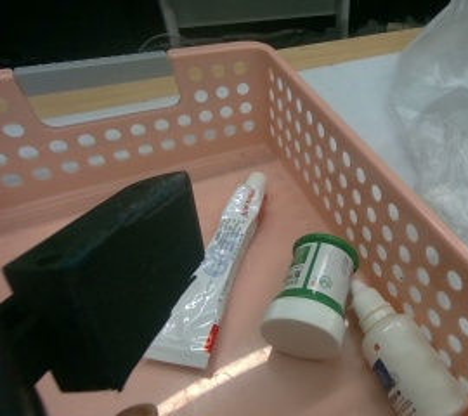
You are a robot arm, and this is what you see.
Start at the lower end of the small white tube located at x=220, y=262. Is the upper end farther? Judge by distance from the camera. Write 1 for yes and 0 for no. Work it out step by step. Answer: Ends: upper x=259, y=172; lower x=175, y=365
Axis, lower to upper (right, down, forward): (0.33, -0.77, 0.55)
Result: 1
